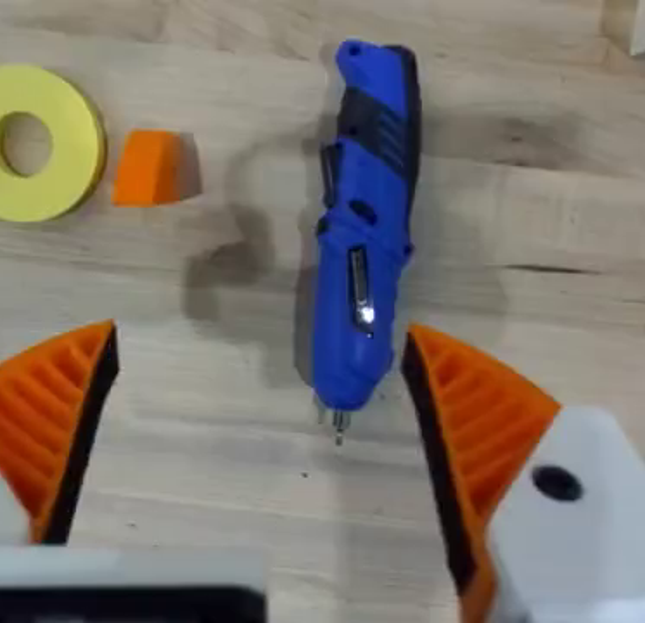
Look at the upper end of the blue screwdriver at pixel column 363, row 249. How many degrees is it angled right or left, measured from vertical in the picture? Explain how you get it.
Ends: upper column 385, row 41; lower column 342, row 444
Result: 6 deg right

